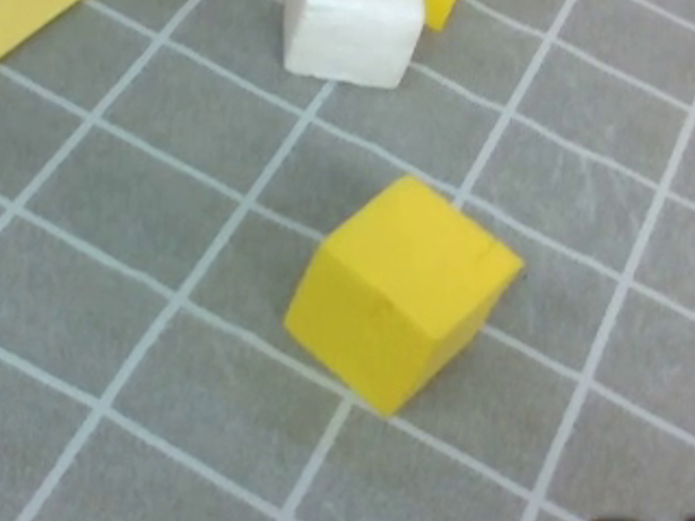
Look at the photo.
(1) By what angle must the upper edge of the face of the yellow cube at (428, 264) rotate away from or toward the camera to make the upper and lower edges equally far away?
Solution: turn it 37 deg toward the camera
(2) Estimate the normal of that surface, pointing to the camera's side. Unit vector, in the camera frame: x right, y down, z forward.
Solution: (0.28, -0.57, -0.78)
